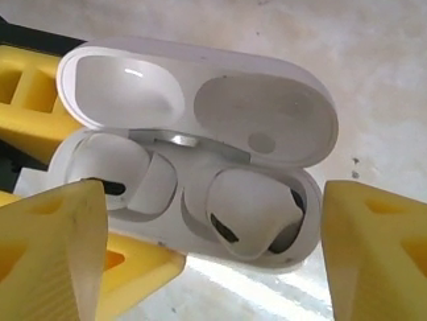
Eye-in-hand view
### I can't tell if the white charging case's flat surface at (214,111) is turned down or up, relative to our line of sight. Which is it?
Down.

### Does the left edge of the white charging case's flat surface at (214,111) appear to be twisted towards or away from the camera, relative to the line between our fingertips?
Away.

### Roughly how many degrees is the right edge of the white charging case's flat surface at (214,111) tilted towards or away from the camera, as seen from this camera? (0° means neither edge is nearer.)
Towards by 17 degrees.

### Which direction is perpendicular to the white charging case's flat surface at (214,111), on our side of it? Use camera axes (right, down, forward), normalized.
x=-0.26, y=0.59, z=-0.76

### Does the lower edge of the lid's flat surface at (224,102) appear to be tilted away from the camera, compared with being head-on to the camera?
Yes.

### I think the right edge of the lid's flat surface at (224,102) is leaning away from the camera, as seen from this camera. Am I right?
No.

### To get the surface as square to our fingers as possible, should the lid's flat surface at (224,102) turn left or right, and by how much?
Turn it right by 16 degrees.

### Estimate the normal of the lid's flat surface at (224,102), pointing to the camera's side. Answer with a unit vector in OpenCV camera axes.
x=-0.26, y=0.62, z=-0.74

